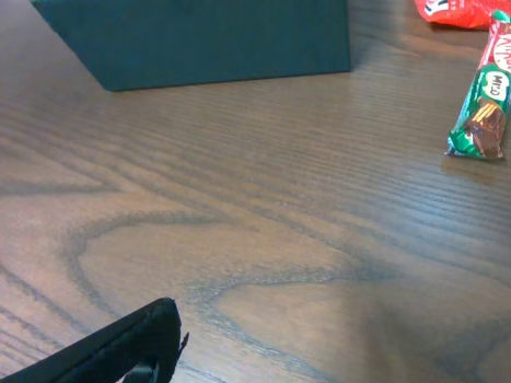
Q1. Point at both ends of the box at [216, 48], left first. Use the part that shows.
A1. [49, 52] and [350, 44]

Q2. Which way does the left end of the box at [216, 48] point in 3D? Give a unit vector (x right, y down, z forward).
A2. [-0.97, 0.03, 0.24]

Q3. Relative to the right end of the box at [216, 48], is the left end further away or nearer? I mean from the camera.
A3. further away

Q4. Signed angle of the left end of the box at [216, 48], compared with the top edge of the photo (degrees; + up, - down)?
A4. -2

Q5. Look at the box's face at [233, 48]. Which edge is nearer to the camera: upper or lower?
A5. upper

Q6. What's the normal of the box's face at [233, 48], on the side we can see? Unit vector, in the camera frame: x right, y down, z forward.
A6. [-0.06, 0.86, -0.51]

